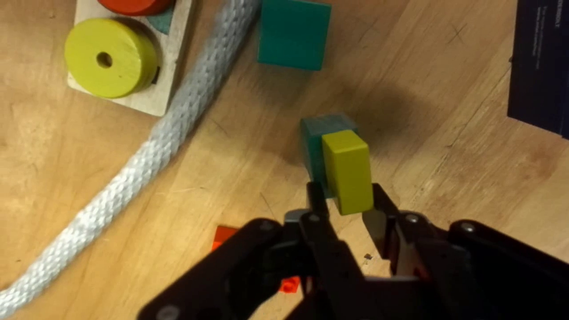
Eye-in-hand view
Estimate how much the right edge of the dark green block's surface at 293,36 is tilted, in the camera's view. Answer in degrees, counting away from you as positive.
3
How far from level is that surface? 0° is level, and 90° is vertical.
1°
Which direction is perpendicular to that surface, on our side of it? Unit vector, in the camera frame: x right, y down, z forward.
x=0.03, y=0.37, z=-0.93
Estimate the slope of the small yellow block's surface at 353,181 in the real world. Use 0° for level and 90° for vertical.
4°
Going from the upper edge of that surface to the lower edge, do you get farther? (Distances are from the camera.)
Yep
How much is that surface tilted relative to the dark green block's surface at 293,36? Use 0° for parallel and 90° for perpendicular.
5°
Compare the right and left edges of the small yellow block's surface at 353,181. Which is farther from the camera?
Right
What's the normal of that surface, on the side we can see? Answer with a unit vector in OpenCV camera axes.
x=0.07, y=0.30, z=-0.95
